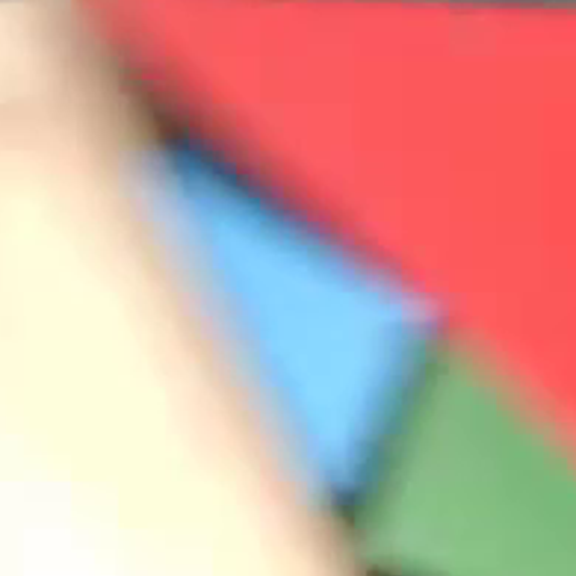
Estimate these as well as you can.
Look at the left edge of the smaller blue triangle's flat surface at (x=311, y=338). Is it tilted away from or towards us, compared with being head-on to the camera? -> away
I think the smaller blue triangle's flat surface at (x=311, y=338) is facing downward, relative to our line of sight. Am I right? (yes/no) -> yes
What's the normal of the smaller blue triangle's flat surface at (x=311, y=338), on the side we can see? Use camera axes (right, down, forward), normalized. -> [-0.45, 0.30, -0.84]
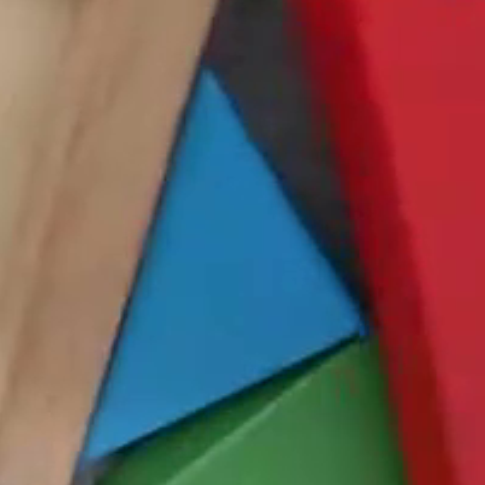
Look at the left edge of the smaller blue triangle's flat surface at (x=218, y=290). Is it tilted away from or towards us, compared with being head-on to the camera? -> towards
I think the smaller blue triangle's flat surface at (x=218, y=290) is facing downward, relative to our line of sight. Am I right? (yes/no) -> yes
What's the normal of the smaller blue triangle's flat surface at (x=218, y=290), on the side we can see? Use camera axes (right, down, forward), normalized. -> [0.33, 0.40, -0.85]
